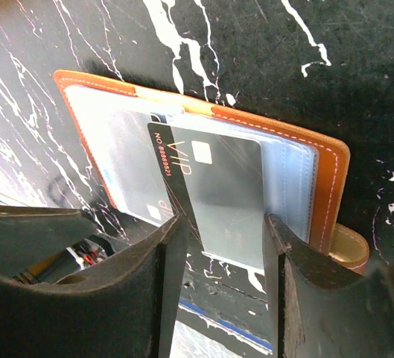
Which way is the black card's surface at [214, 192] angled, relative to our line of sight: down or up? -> Down.
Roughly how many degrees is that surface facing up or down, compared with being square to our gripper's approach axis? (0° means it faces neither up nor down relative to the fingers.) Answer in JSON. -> {"direction": "up", "degrees": 7}
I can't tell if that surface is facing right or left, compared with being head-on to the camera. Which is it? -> Left.
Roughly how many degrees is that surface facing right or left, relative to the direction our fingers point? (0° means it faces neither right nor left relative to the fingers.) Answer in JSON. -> {"direction": "left", "degrees": 31}
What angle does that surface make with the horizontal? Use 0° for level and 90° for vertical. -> 3°.
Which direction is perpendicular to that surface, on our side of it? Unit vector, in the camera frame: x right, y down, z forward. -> x=-0.58, y=0.58, z=-0.57
